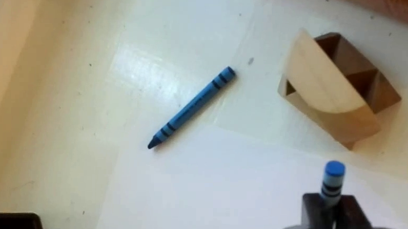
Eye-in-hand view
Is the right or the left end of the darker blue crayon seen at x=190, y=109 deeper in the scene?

Left

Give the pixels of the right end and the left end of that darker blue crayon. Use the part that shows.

x=233, y=69 and x=148, y=148

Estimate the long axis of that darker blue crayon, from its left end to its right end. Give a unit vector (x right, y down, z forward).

[0.71, -0.66, -0.25]

